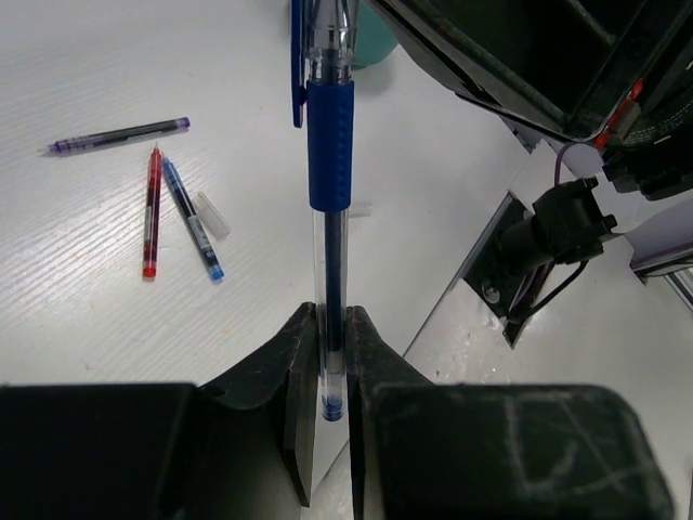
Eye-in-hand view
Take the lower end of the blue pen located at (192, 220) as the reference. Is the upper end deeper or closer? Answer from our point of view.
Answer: deeper
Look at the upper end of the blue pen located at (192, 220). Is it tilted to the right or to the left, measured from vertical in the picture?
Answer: to the left
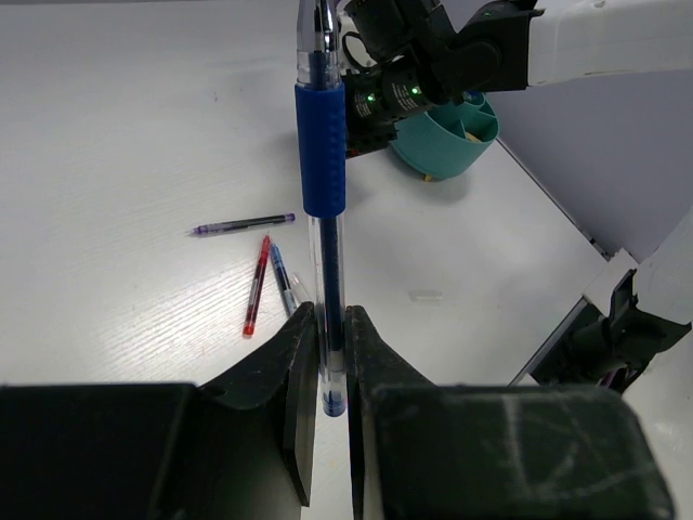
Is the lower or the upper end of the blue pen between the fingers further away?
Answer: the lower end
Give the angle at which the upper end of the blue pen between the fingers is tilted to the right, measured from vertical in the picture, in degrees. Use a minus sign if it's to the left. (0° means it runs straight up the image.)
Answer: -3
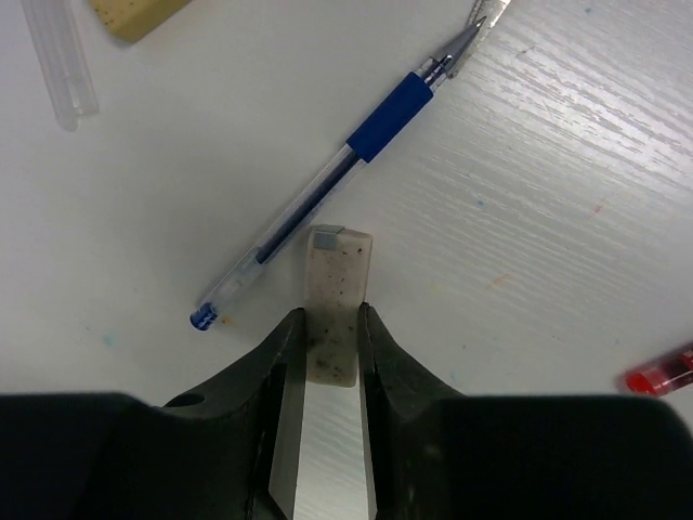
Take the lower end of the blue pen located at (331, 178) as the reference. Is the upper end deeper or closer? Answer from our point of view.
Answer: closer
